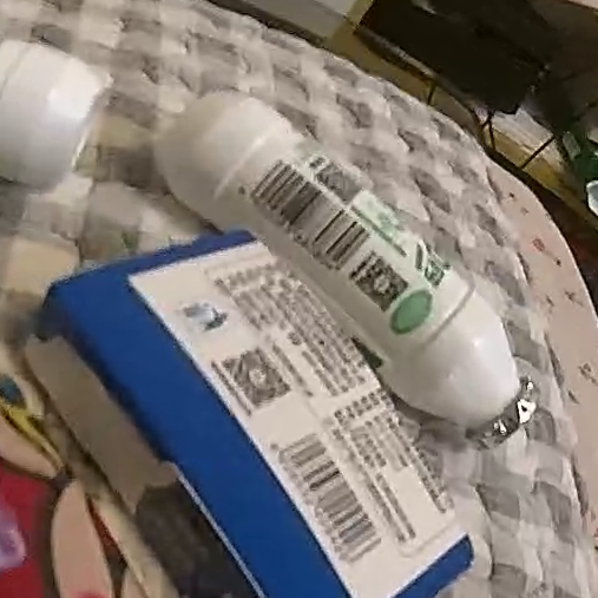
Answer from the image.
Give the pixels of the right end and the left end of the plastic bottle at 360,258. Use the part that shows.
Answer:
513,432 and 183,108
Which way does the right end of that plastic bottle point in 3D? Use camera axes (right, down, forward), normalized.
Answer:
x=0.72, y=0.70, z=-0.01
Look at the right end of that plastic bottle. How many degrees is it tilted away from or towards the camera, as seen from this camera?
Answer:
0°
